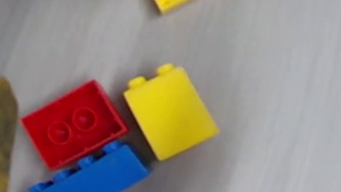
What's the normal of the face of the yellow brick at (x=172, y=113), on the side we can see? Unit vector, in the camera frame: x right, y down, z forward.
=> [-0.04, -0.09, -0.99]
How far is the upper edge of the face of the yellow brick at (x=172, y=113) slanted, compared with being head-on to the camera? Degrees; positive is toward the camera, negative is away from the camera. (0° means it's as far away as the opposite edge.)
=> -3
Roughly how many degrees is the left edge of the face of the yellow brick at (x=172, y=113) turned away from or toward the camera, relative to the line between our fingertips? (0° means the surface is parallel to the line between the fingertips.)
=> 0 degrees
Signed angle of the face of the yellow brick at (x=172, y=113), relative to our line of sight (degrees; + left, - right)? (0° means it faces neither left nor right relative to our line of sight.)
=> 2
